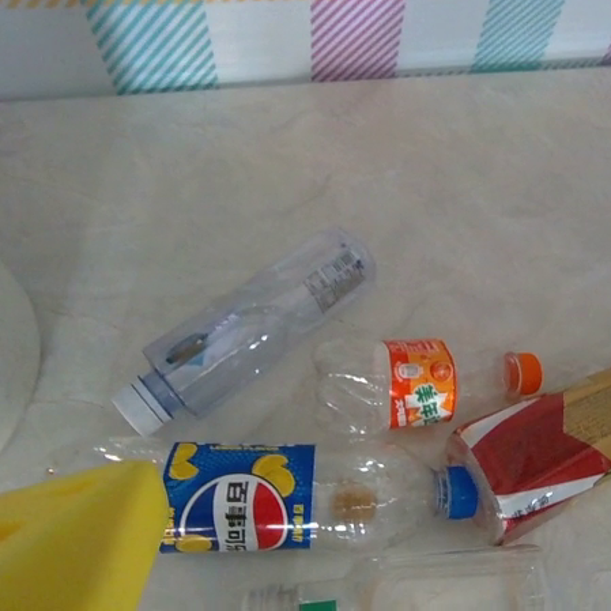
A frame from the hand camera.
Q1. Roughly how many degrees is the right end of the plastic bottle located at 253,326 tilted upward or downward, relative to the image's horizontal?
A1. 36° up

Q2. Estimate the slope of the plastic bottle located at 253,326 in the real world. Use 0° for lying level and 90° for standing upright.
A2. 6°

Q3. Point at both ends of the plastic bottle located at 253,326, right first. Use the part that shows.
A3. 363,246 and 126,418

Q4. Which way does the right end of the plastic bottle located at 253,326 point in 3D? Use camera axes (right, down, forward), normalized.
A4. [0.79, -0.59, 0.18]

